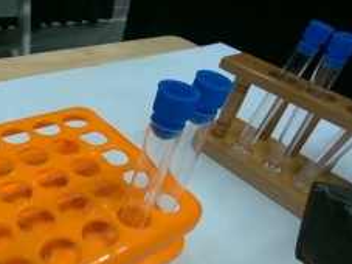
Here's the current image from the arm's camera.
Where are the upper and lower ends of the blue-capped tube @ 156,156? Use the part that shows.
182,82 and 130,227
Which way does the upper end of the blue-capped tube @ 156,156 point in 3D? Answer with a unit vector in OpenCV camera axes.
x=0.28, y=-0.77, z=-0.57
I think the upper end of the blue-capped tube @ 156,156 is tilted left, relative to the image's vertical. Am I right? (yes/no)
no
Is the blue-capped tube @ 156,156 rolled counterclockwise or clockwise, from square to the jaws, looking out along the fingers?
clockwise
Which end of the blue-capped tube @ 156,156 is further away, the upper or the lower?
lower
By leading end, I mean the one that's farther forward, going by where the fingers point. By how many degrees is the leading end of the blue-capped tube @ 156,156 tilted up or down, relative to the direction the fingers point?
62 degrees down
